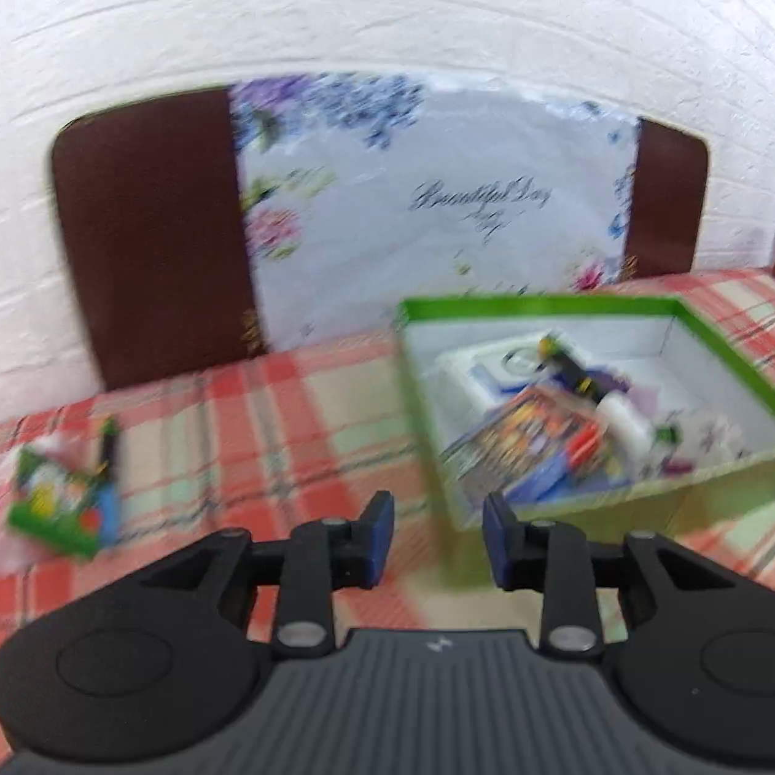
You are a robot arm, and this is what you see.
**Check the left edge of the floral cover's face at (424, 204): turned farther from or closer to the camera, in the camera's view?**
closer to the camera

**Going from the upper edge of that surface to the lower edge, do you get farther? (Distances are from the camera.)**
yes

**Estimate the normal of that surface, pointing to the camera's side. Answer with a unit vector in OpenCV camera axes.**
[0.40, 0.49, -0.77]

